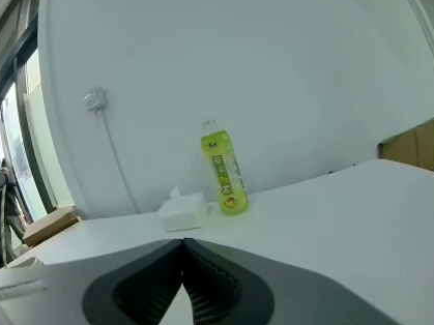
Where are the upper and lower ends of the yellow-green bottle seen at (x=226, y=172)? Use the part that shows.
(x=213, y=131) and (x=237, y=214)
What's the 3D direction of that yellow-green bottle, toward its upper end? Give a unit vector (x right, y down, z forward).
[-0.29, -0.95, -0.15]
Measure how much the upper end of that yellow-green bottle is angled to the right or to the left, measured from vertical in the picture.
to the left by 16 degrees
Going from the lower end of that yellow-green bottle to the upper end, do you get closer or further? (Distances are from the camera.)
closer
